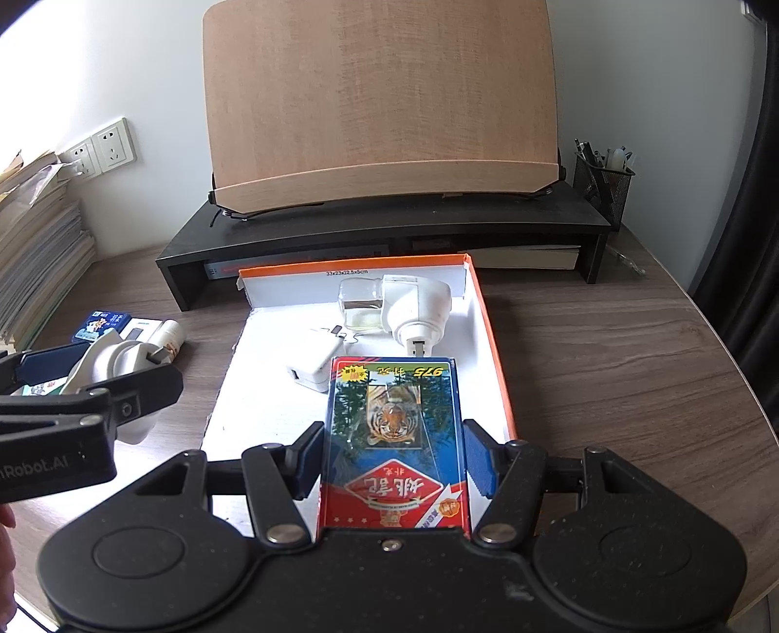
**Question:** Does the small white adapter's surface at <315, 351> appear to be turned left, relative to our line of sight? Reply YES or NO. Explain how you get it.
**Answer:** Normal (right, down, forward): [-0.11, -0.71, -0.69]
Result: YES

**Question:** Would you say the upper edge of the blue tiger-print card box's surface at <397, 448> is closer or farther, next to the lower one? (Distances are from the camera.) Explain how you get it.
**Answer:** Normal (right, down, forward): [0.00, -0.68, -0.73]
Result: Farther.

